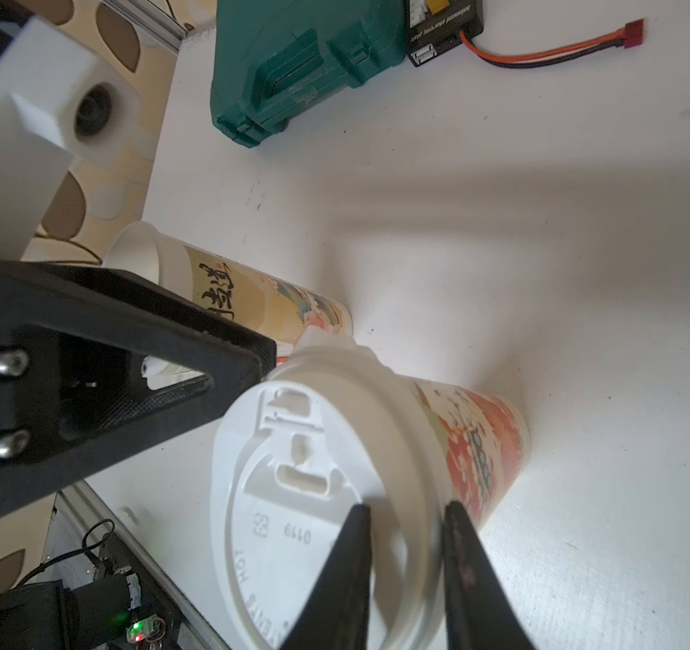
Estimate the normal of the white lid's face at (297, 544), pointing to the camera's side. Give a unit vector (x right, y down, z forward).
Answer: [-0.61, -0.06, -0.79]
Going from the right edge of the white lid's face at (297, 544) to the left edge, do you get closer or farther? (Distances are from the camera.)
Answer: Farther
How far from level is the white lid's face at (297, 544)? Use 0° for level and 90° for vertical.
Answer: 5°
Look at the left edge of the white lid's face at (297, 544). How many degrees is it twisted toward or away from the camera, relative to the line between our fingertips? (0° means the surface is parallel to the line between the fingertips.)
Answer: Away by 29°
